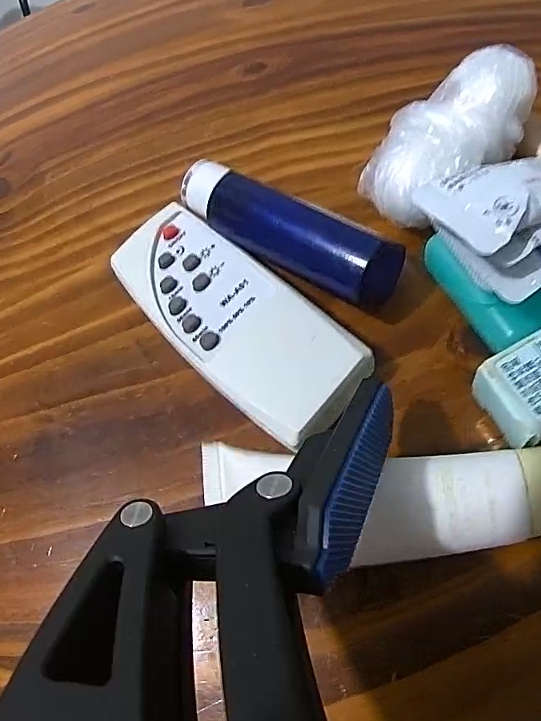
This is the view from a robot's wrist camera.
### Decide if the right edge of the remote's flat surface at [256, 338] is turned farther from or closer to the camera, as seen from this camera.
closer

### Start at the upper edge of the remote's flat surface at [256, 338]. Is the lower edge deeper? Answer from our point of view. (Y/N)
N

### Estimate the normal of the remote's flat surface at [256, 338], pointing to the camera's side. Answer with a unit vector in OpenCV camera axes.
[-0.27, -0.42, -0.86]

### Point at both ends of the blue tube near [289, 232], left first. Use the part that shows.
[183, 179] and [396, 284]

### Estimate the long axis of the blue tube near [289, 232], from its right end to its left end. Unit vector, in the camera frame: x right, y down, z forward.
[-0.77, -0.45, 0.46]

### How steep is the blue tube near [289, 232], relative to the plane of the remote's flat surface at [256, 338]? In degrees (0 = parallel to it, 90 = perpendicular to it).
0 deg

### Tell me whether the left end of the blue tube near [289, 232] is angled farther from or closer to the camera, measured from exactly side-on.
farther

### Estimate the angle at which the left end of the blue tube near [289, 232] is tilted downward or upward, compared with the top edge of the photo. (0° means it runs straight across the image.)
up by 26 deg

